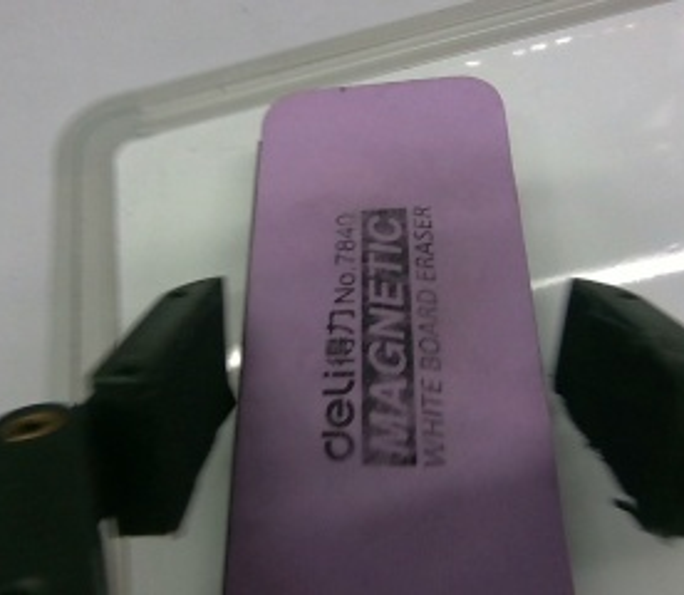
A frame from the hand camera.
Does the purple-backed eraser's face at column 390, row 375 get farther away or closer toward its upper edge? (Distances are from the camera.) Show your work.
Normal (right, down, forward): x=-0.08, y=-0.32, z=-0.95
Result: farther away
